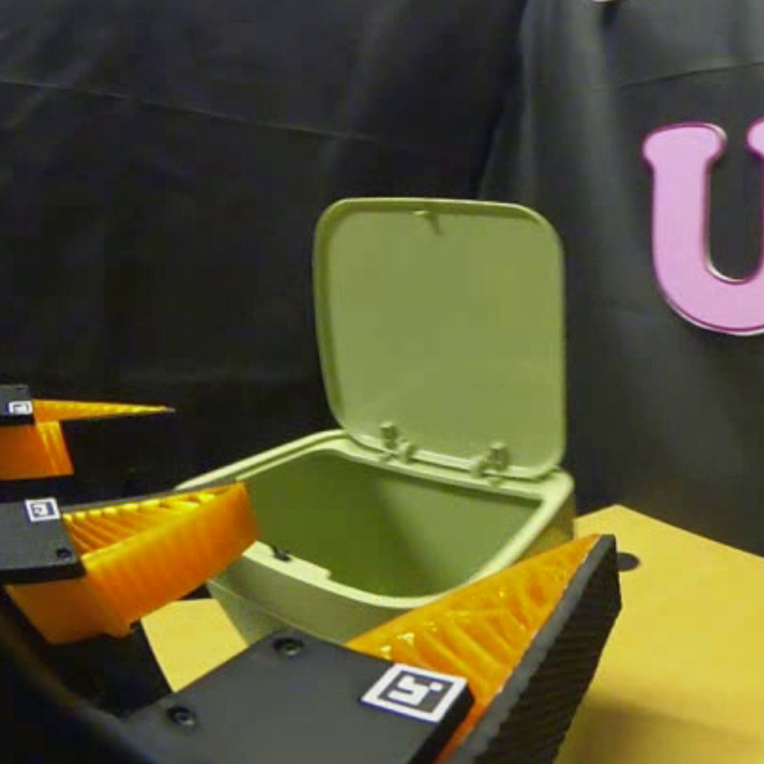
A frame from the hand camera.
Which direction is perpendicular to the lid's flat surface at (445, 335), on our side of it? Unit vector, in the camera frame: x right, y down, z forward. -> x=-0.57, y=0.25, z=-0.78
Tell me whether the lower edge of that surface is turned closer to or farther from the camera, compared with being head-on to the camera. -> Farther.
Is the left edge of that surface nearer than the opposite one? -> No.
